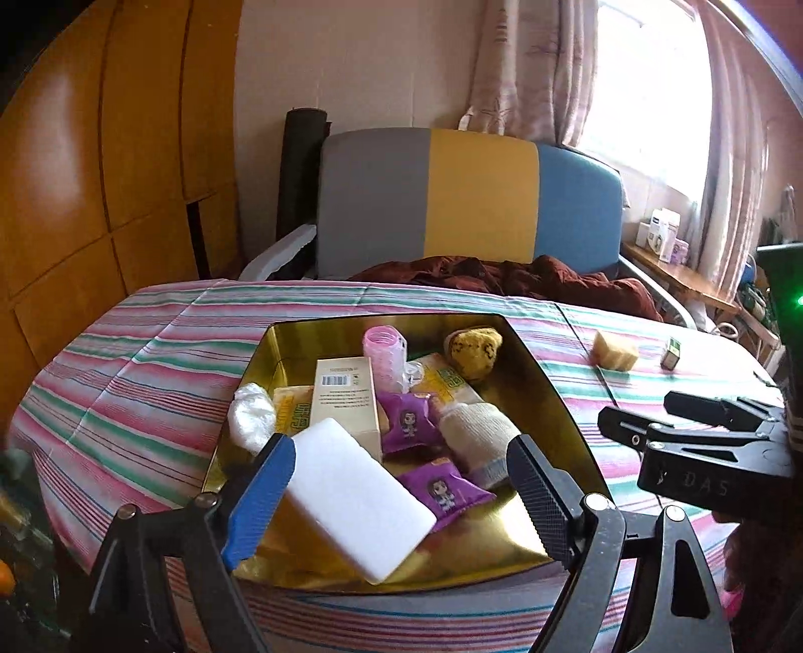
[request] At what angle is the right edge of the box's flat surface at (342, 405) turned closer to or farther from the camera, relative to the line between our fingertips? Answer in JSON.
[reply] {"direction": "none", "degrees": 0}
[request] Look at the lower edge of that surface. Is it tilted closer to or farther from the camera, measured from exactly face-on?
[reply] Closer
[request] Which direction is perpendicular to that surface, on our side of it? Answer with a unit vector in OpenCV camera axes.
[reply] [0.02, -0.89, -0.46]
